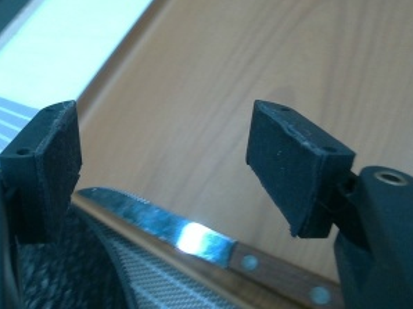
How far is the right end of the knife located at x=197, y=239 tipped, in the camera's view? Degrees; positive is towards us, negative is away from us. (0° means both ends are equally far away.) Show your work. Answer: Ends: right x=343, y=306; left x=81, y=186
Axis, left to right (right, down, forward): (0.88, 0.24, -0.42)
Result: 25
